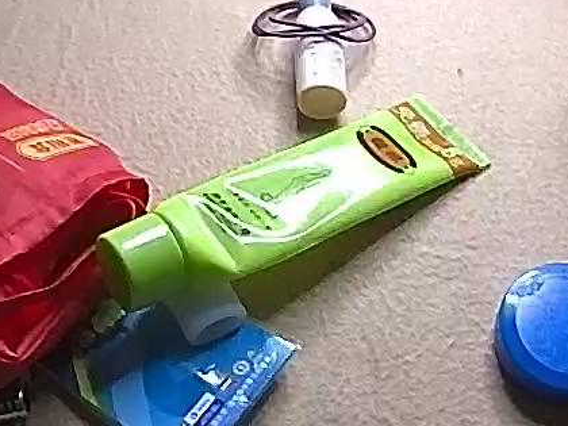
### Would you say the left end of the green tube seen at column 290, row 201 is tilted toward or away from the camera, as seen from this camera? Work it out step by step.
Ends: left column 108, row 284; right column 471, row 118
Axis, right to left (right, down, forward): x=-0.77, y=0.36, z=-0.53
Result: toward

